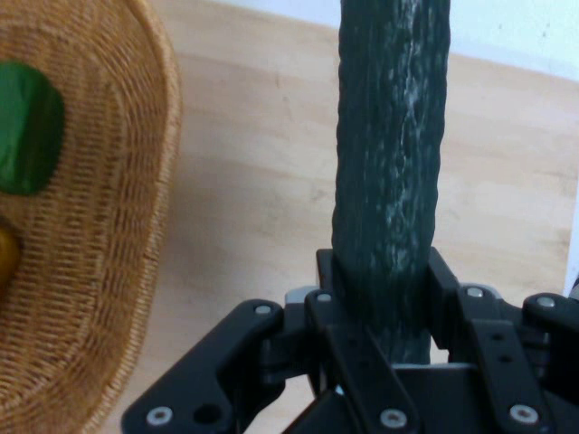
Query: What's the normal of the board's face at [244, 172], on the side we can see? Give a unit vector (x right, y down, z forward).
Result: [0.06, -0.14, -0.99]
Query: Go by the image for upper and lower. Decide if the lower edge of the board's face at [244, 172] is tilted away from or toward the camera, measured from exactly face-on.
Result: Toward.
